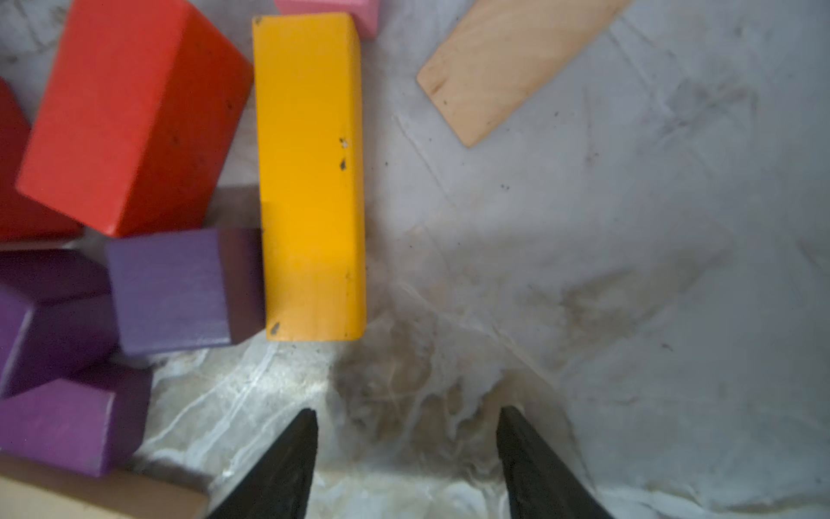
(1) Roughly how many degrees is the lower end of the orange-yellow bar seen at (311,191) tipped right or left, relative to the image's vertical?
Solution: 1 degree right
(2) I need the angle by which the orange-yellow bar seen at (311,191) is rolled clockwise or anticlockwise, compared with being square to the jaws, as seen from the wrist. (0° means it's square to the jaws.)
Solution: 0 degrees
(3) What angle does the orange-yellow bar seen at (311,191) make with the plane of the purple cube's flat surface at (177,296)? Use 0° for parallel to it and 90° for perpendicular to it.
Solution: 0 degrees
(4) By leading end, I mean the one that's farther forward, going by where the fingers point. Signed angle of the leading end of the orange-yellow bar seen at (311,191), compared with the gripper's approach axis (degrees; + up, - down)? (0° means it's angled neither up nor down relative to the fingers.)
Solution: 68
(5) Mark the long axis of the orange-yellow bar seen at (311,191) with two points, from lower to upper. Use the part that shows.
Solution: (314,343) and (308,4)
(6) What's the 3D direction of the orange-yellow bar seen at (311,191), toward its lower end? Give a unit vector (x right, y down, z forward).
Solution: (0.00, 1.00, 0.08)
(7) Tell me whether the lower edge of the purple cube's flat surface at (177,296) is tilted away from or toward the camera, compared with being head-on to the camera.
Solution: away
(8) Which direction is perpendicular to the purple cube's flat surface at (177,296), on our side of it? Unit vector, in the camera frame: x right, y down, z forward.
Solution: (-0.01, 0.09, -1.00)
